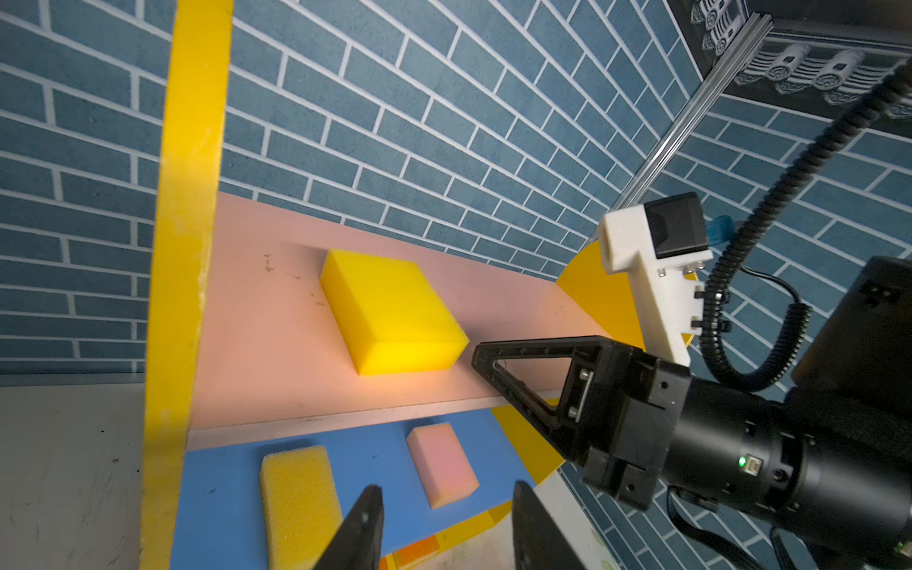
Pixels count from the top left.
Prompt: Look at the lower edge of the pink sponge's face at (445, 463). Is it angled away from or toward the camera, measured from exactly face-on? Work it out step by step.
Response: Normal (right, down, forward): [0.48, -0.79, -0.38]
Result: toward the camera

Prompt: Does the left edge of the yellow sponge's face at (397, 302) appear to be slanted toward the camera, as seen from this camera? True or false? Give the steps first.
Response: Normal (right, down, forward): [0.47, -0.79, -0.40]
Result: true

